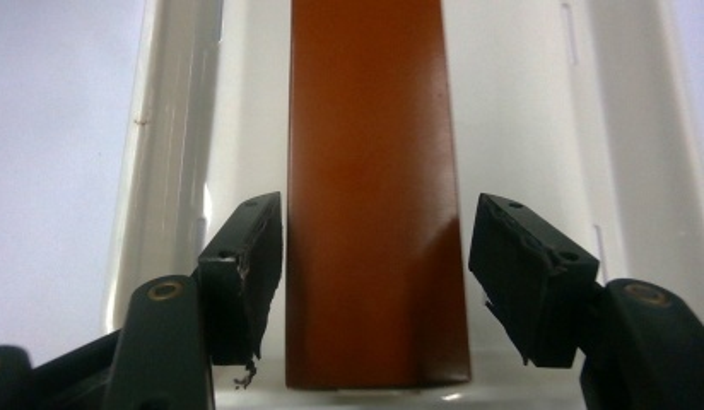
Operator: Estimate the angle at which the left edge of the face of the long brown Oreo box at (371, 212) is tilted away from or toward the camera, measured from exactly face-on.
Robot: toward the camera by 6°
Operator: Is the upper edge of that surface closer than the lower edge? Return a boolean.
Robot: false
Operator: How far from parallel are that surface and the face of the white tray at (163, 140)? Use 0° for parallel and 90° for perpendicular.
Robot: 80°
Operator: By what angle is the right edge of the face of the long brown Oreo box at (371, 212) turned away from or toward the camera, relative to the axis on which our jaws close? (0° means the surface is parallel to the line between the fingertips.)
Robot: away from the camera by 1°
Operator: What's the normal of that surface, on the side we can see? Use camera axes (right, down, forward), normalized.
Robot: (0.05, -0.18, -0.98)
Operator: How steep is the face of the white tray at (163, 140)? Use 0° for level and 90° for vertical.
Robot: 76°
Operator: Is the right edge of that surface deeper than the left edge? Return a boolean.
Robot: true
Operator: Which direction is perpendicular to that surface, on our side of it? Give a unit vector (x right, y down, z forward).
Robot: (0.99, 0.00, -0.13)
